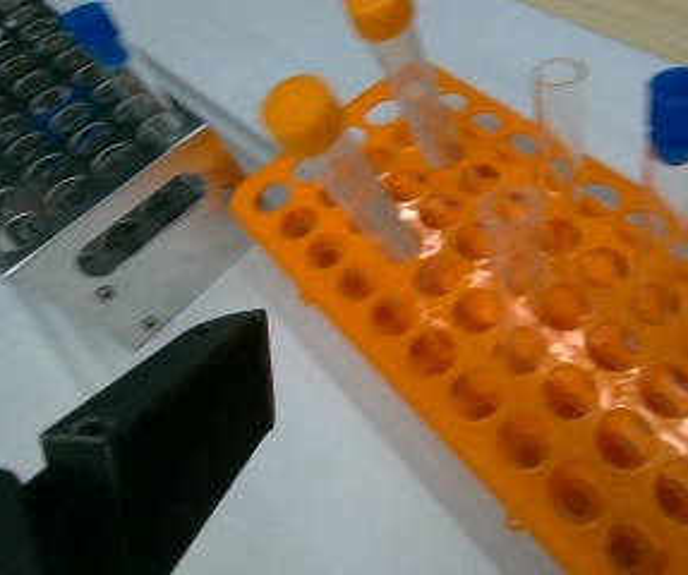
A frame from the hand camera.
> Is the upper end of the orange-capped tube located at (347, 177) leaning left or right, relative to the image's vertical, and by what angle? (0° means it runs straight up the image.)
left by 36°
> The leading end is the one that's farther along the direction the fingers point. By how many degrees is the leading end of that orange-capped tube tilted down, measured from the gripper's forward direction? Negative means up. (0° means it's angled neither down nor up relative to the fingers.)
41
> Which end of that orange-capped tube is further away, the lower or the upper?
the lower end
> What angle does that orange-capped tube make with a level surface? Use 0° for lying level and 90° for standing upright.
83°
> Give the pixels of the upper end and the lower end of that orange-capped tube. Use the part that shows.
(279, 83) and (408, 261)
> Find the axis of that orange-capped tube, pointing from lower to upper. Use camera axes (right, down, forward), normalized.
x=-0.41, y=-0.39, z=-0.82
